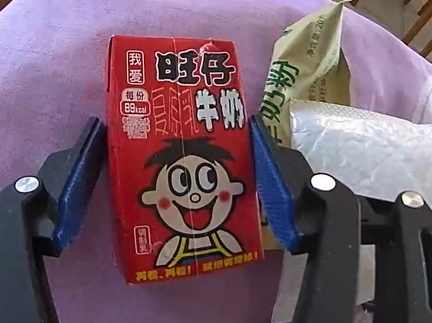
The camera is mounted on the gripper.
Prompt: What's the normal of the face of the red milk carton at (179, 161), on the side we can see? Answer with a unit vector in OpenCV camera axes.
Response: x=0.32, y=-0.09, z=-0.94

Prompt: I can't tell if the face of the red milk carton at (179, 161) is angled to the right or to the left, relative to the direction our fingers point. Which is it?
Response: right

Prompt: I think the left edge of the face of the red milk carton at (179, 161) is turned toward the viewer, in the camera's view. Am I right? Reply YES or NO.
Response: YES

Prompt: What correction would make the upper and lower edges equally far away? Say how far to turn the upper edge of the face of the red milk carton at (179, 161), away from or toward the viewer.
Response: turn it 5 degrees toward the viewer

